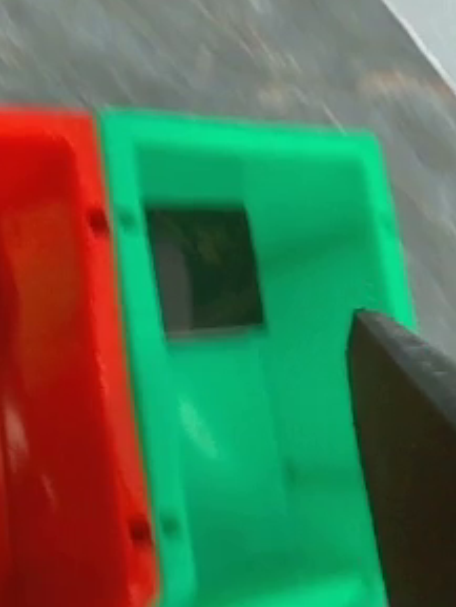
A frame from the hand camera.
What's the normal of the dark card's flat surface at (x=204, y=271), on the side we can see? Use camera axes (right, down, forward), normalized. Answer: x=0.56, y=-0.15, z=-0.82
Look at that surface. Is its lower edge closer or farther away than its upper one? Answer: Closer.
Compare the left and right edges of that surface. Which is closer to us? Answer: The left edge.
